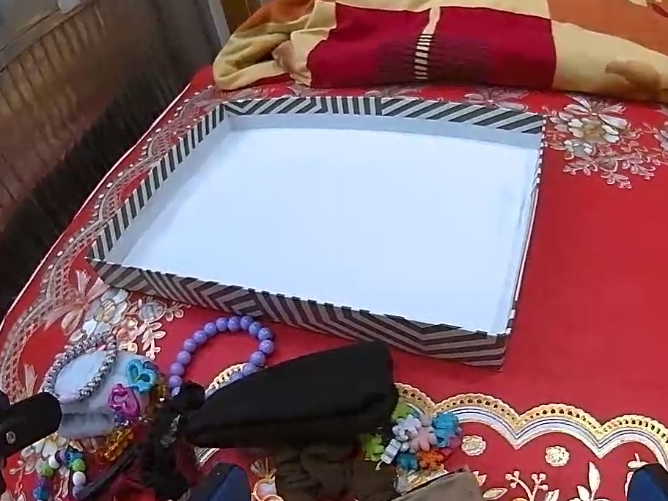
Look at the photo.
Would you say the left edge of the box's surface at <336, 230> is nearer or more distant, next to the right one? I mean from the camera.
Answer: more distant
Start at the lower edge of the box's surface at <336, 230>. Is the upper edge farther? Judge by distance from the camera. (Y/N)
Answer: Y
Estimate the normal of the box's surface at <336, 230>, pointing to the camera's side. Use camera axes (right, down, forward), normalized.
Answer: [-0.22, -0.68, -0.70]
